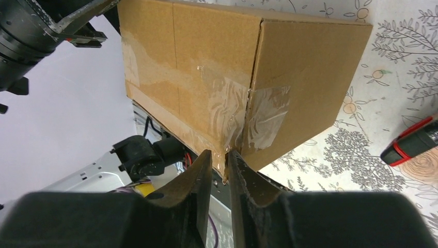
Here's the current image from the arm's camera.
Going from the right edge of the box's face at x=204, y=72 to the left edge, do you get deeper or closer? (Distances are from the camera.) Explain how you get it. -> Normal (right, down, forward): x=-0.74, y=0.27, z=-0.61
Result: deeper
